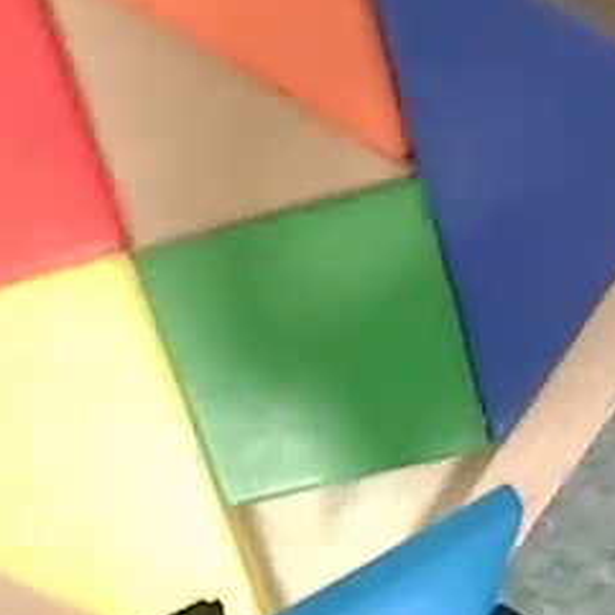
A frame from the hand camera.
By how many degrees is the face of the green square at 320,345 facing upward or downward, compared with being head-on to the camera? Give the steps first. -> Normal (right, down, forward): [-0.09, 0.30, -0.95]
Result: 19 degrees down
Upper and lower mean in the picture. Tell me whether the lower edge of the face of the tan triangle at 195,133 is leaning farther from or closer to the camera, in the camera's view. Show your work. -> Normal (right, down, forward): [-0.10, 0.31, -0.95]
Result: farther
